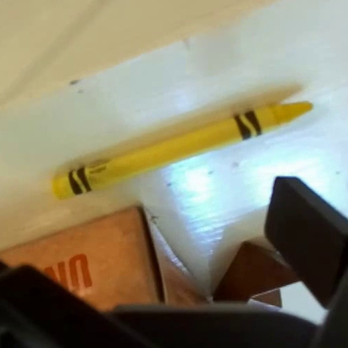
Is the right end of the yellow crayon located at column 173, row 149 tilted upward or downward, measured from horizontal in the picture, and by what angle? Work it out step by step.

Ends: right column 311, row 102; left column 52, row 190
Result: 19° up

